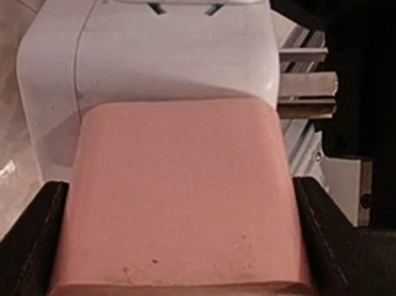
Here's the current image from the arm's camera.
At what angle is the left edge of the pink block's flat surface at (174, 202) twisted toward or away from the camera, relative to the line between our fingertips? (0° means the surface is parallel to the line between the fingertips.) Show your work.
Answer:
Normal (right, down, forward): (-0.06, -0.65, -0.76)
Line between the fingertips: (1.00, -0.03, 0.04)
Result: 4 degrees away.
